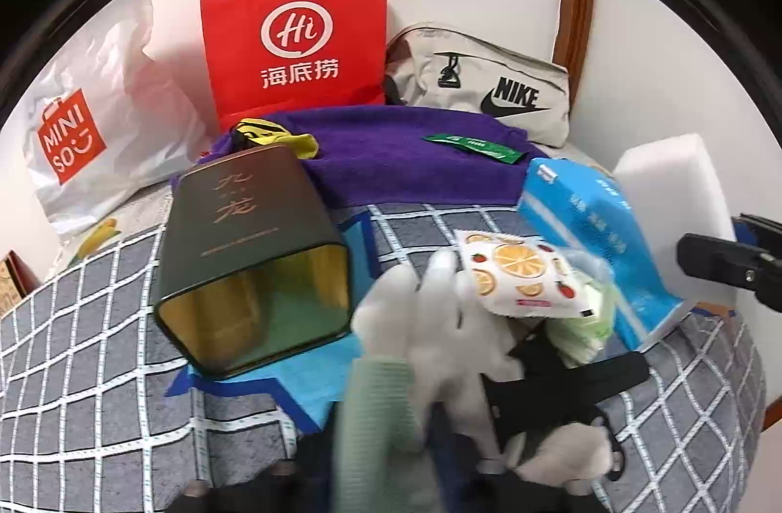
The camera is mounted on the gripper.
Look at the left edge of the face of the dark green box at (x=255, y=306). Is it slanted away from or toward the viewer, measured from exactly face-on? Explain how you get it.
Normal (right, down, forward): x=0.42, y=0.63, z=-0.65
Result: Toward
